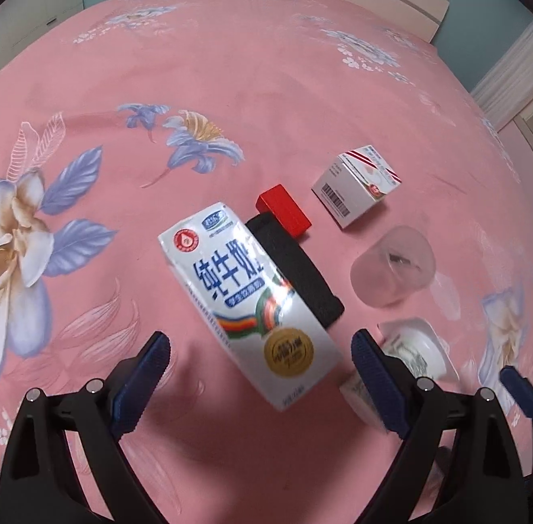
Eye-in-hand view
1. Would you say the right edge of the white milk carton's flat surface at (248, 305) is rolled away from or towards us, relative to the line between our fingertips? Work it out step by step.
Normal (right, down, forward): (0.19, -0.33, -0.92)
Line between the fingertips: (1.00, 0.01, 0.03)
Result: away
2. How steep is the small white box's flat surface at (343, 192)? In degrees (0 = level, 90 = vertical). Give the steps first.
Normal (right, down, forward): (-0.75, 0.49, -0.45)
Up: (0.20, -0.31, -0.93)
Result: 84°
